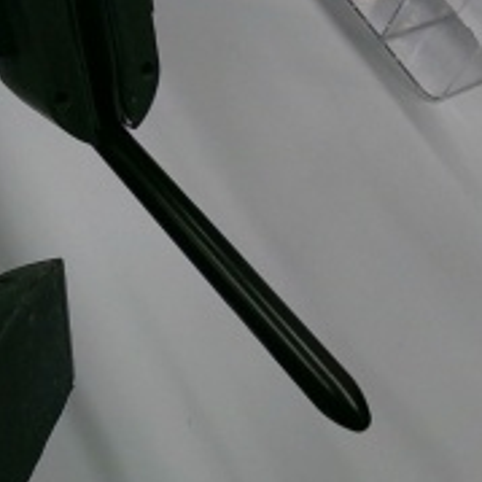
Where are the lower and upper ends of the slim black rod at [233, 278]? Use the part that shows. [365, 429] and [104, 130]
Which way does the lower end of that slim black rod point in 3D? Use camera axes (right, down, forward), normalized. x=0.62, y=0.68, z=-0.39
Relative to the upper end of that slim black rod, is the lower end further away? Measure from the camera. no
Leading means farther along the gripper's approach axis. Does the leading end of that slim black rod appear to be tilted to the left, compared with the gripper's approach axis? yes
